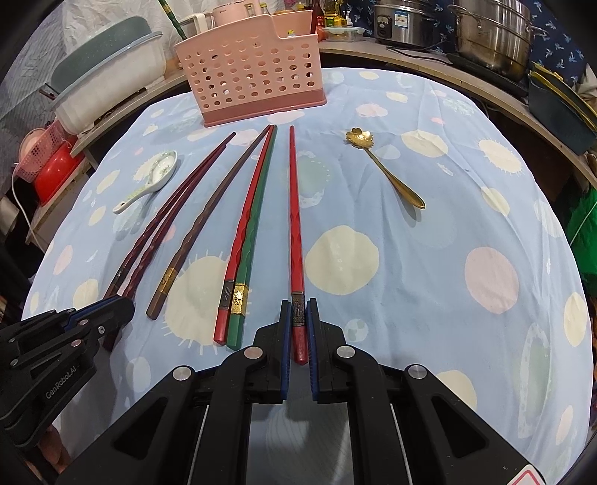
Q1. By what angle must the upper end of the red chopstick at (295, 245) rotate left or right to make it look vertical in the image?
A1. turn it 2° right

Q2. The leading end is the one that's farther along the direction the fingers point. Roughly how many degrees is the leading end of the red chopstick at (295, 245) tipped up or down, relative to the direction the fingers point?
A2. 40° up

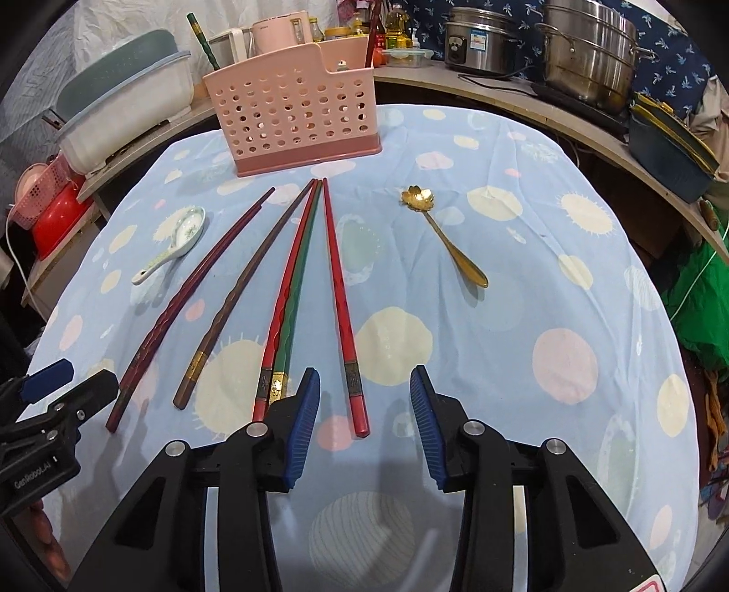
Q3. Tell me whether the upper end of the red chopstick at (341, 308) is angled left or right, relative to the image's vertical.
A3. left

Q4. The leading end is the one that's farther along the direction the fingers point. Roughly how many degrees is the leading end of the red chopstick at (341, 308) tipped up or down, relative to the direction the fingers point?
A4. 39° up

